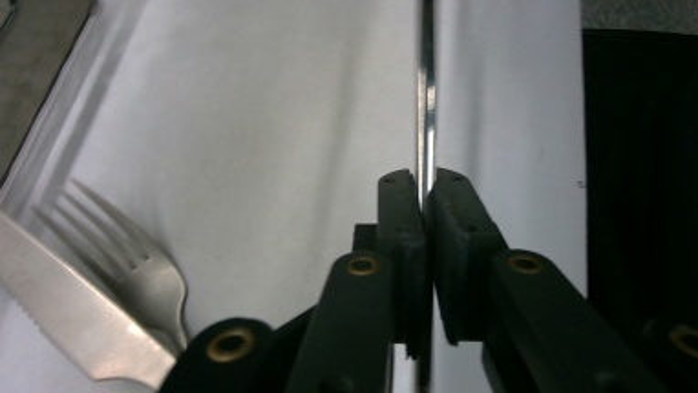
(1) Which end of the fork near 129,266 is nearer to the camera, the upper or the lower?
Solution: the lower end
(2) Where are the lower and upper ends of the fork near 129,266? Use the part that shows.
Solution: 193,339 and 60,187
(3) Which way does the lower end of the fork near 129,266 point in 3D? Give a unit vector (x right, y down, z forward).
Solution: [0.73, 0.60, -0.33]
